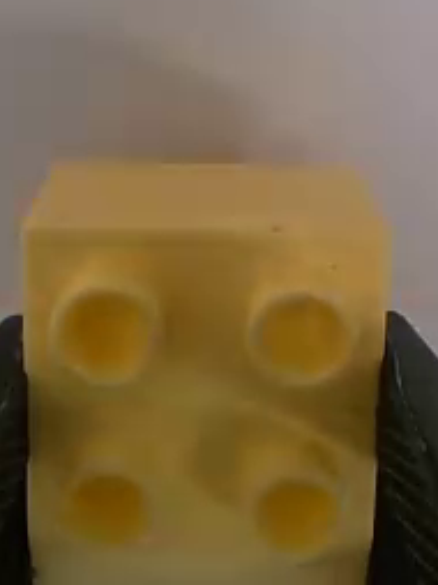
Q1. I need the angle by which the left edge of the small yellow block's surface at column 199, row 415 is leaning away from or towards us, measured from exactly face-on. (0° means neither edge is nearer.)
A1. 0 degrees

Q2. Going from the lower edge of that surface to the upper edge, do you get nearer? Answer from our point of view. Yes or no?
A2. Yes

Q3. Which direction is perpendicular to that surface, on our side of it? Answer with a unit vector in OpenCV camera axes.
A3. [0.01, 0.31, -0.95]

